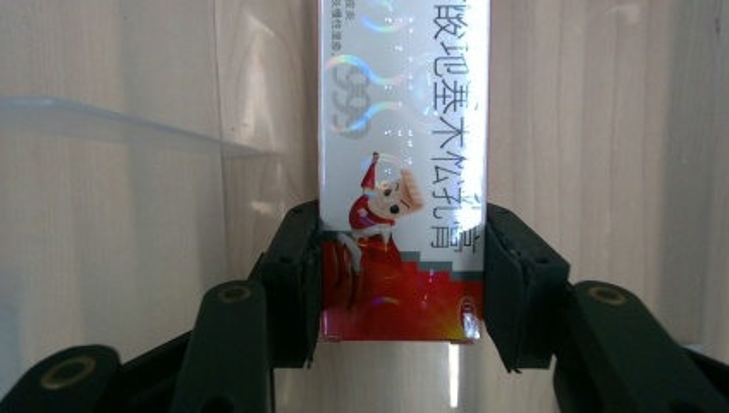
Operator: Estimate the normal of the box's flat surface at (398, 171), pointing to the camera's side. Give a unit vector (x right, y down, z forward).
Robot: (-0.07, 0.06, -1.00)
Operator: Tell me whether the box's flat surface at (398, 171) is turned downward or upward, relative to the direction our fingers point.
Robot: Upward
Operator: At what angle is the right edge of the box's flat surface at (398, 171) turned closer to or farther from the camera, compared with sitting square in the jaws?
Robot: Closer to the camera by 4°
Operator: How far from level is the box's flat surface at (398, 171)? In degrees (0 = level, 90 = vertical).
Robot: 4°
